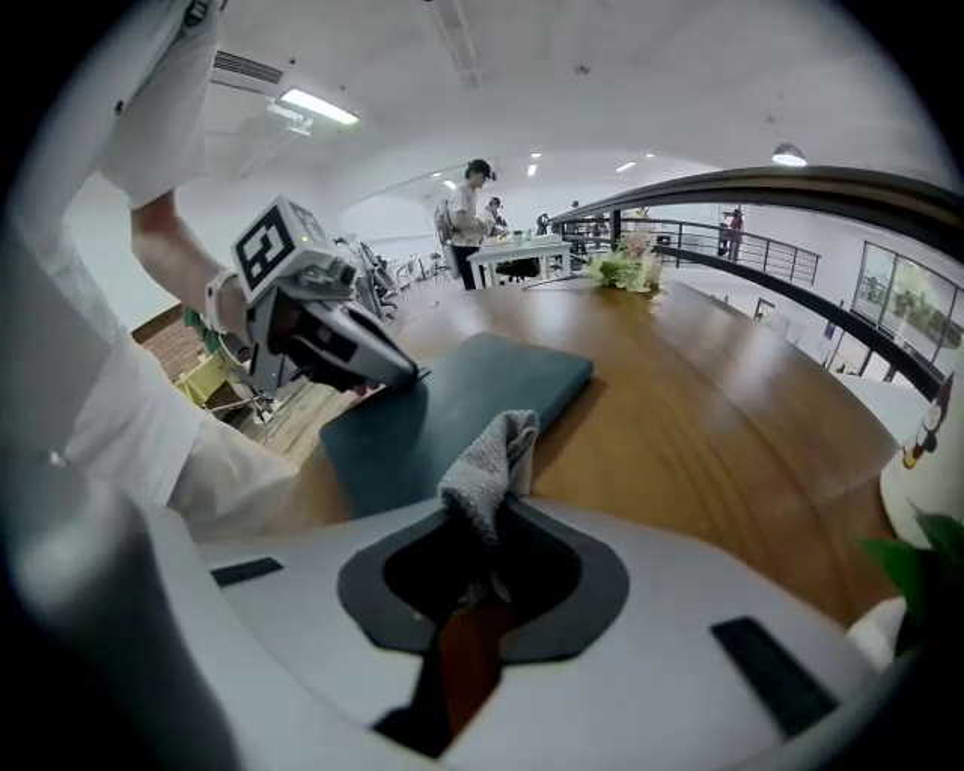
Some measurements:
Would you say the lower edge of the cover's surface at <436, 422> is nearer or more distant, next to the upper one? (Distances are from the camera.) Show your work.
Normal (right, down, forward): x=-0.19, y=-0.78, z=-0.59
Result: Nearer.
